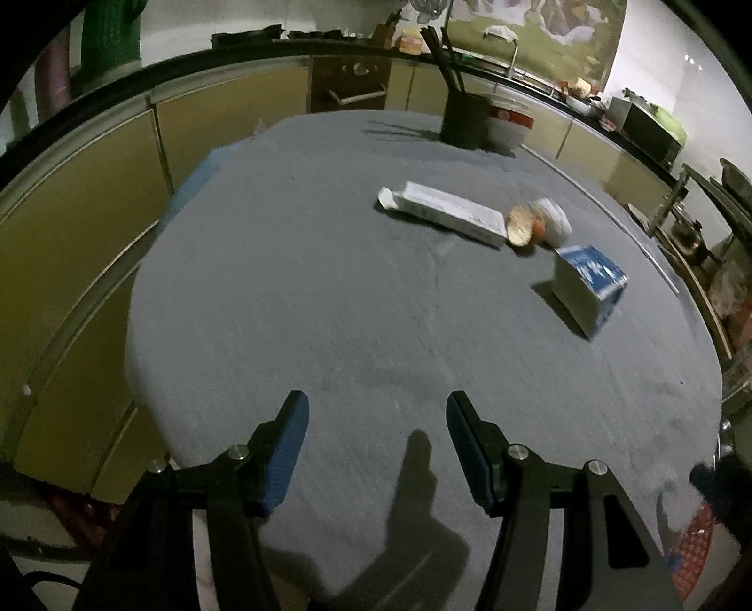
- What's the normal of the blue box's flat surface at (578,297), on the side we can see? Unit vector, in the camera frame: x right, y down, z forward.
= (-0.87, 0.37, -0.34)
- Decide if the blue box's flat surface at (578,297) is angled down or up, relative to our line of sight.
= Down
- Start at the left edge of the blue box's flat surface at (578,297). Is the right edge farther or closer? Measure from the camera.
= Closer
